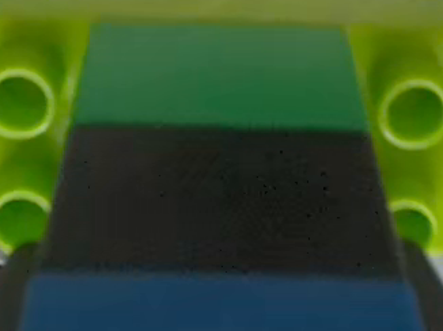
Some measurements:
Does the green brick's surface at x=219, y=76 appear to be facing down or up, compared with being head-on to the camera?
up
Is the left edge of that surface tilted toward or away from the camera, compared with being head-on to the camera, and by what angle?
0 degrees
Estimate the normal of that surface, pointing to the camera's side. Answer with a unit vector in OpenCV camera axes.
(0.00, -0.75, -0.66)
